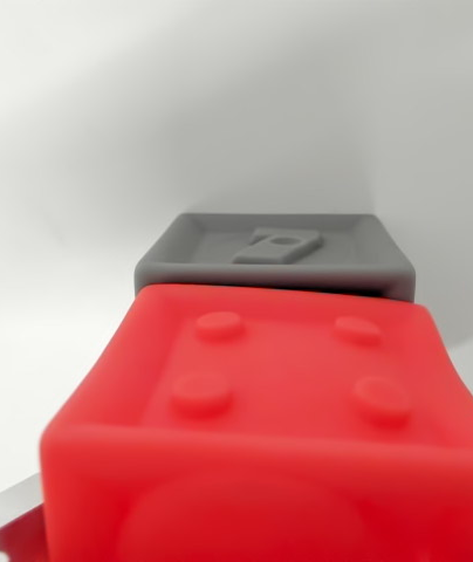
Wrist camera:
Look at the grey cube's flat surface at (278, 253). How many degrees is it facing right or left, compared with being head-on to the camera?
Left by 1°
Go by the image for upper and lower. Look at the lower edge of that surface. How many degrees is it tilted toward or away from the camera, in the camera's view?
Toward the camera by 76°
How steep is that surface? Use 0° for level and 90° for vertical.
89°
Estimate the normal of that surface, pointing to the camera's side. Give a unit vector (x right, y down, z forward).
x=-0.03, y=-0.96, z=-0.29
